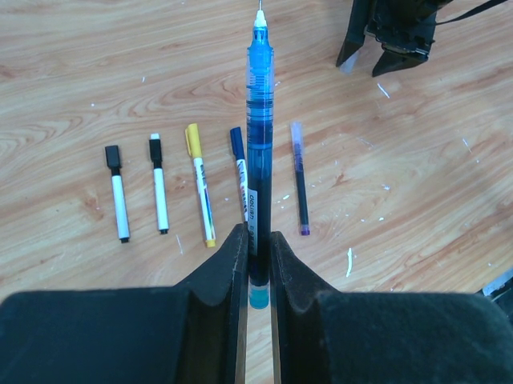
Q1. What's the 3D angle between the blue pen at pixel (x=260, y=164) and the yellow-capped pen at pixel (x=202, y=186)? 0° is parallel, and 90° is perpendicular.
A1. 36°.

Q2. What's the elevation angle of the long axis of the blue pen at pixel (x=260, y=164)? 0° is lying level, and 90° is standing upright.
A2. 35°.

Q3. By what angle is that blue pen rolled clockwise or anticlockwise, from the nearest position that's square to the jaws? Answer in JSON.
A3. {"direction": "none", "degrees": 0}

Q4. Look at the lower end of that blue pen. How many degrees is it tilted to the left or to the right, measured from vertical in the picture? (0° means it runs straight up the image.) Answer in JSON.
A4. {"direction": "left", "degrees": 1}

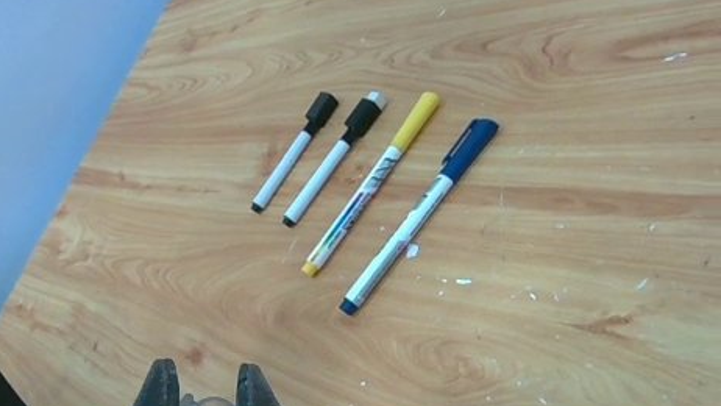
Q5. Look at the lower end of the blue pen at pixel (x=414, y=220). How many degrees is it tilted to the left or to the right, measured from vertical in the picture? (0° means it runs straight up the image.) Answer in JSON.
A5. {"direction": "left", "degrees": 37}

